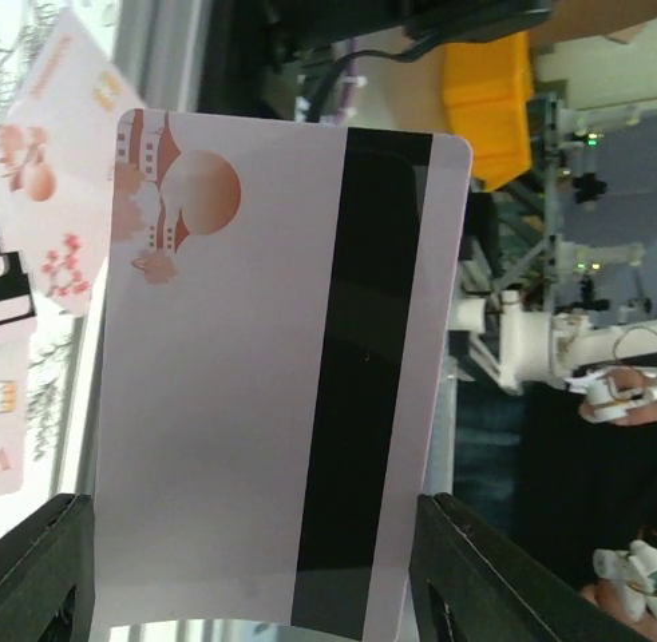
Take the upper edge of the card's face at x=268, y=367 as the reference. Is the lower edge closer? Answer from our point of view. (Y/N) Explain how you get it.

Normal (right, down, forward): [0.11, 0.14, -0.99]
Result: N

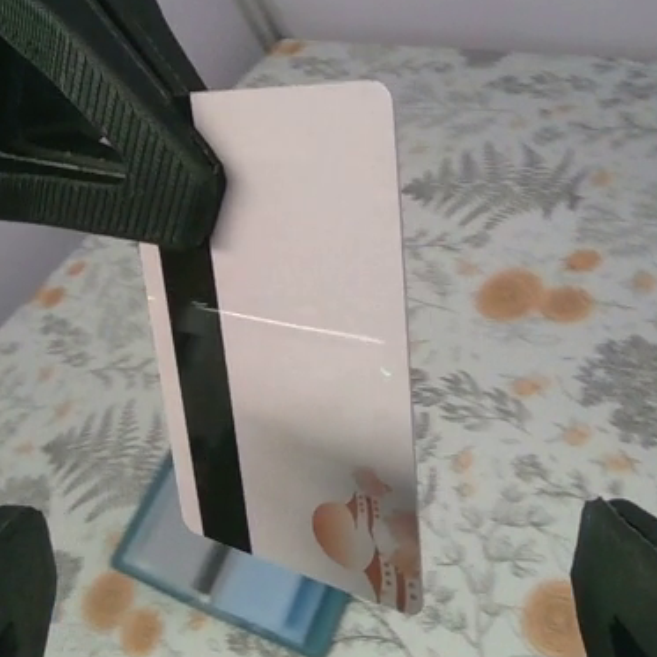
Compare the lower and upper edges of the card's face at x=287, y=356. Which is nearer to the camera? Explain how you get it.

Normal (right, down, forward): [-0.53, 0.32, -0.79]
Result: upper

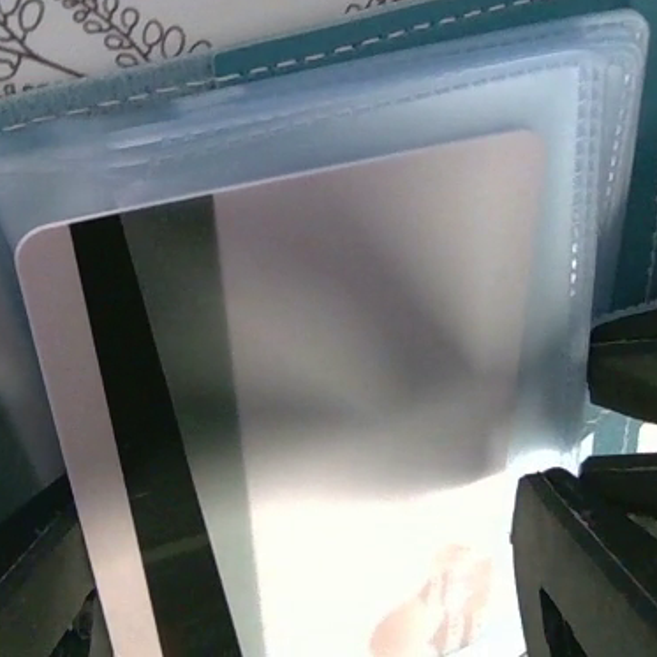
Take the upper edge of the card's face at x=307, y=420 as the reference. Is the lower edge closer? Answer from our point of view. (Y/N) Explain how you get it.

Normal (right, down, forward): [0.40, 0.48, -0.78]
Result: N

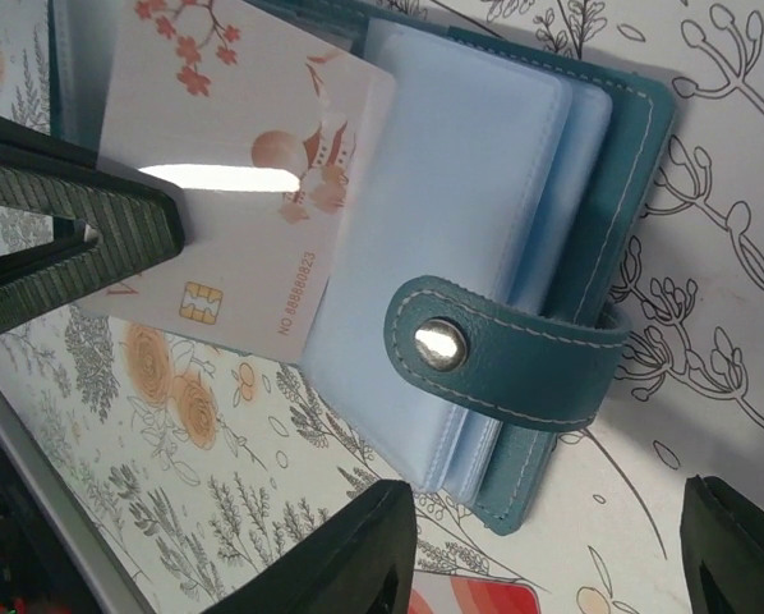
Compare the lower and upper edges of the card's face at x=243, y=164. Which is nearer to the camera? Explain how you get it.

Normal (right, down, forward): [-0.12, 0.48, -0.87]
Result: upper

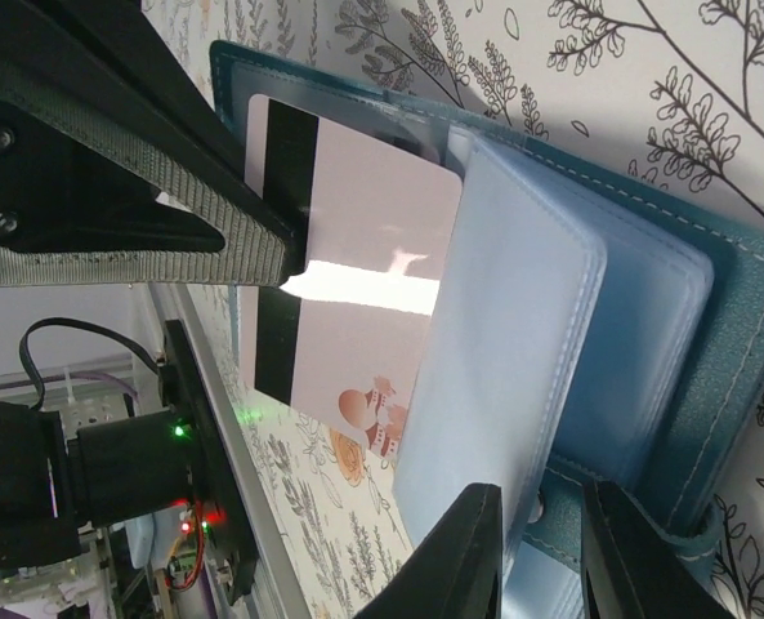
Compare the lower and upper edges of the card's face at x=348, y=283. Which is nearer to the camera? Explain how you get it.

Normal (right, down, forward): [-0.67, 0.28, -0.69]
Result: upper

